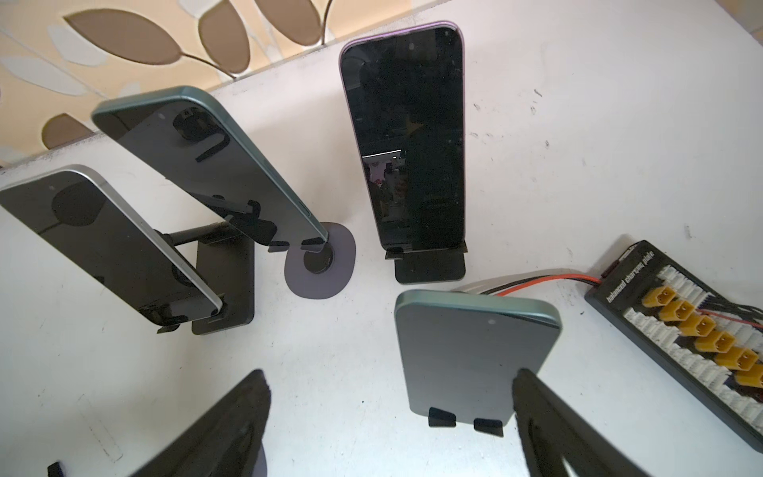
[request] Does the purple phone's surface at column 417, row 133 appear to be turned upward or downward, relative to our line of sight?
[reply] Down
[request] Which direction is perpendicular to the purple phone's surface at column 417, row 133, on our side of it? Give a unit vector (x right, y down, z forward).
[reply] (-0.09, 0.63, -0.77)
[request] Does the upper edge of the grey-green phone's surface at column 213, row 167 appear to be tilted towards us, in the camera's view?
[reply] Yep
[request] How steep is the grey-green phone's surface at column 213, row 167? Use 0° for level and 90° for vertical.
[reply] 82 degrees
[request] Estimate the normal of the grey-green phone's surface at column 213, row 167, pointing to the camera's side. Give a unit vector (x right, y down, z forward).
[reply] (-0.06, 0.90, -0.44)
